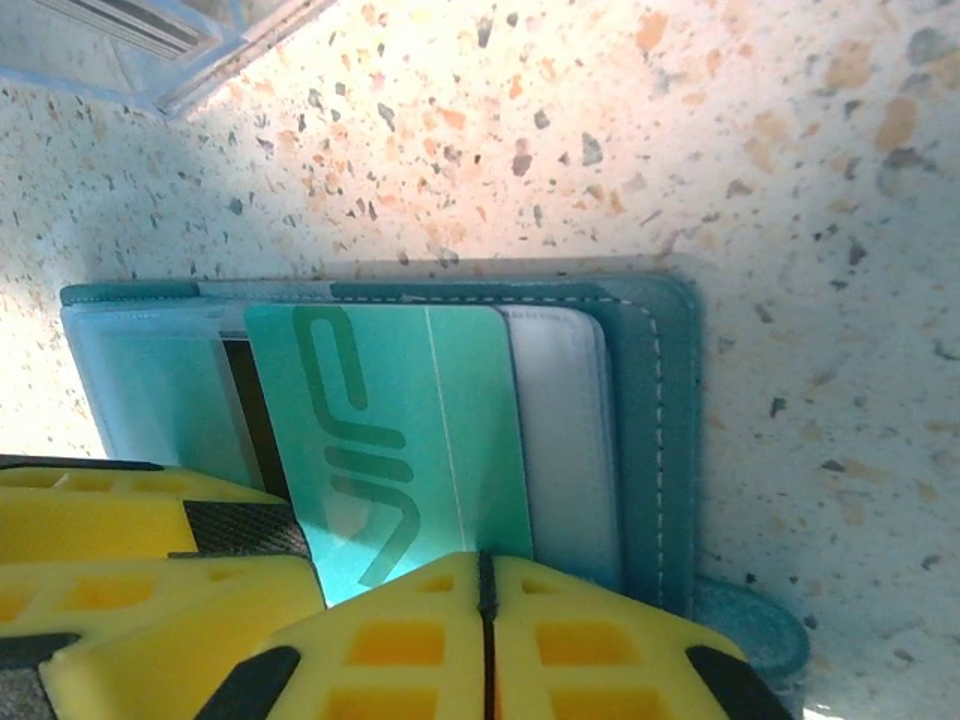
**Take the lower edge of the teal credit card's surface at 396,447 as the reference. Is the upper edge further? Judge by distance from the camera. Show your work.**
Normal (right, down, forward): (-0.51, 0.31, -0.80)
Result: No

